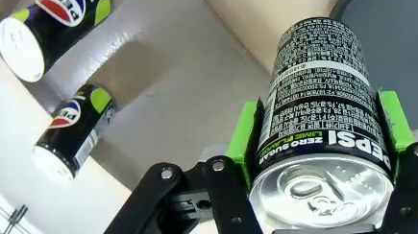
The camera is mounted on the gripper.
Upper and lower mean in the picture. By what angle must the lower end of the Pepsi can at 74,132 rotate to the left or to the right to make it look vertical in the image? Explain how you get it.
Ends: lower 47,175; upper 104,88
Result: turn it 33° right
